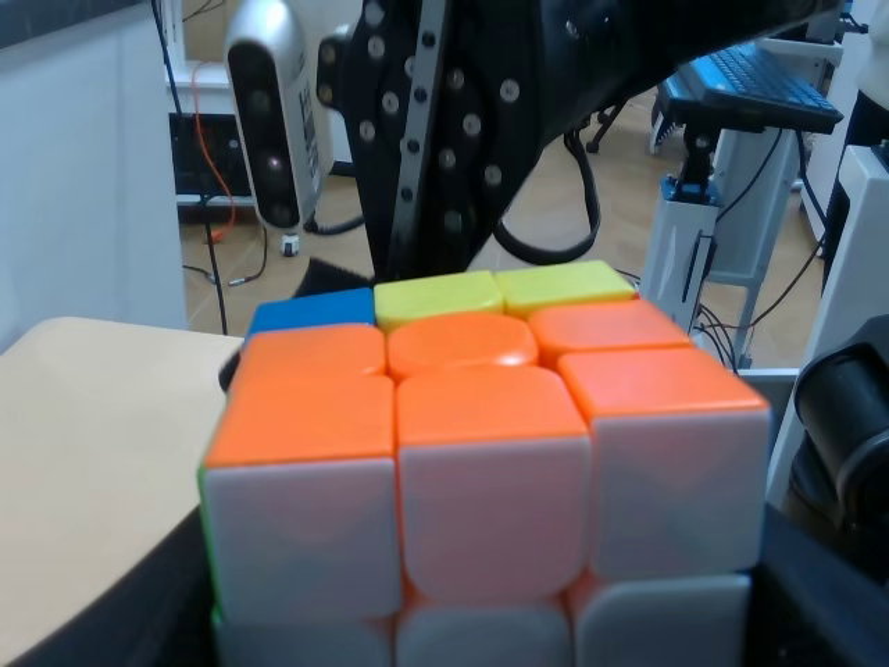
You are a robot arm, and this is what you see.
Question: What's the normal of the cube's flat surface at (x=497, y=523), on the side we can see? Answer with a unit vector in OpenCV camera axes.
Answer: [0.05, 0.26, -0.96]

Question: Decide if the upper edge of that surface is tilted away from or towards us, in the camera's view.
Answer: towards

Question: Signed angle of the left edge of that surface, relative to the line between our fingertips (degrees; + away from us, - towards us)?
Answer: -3

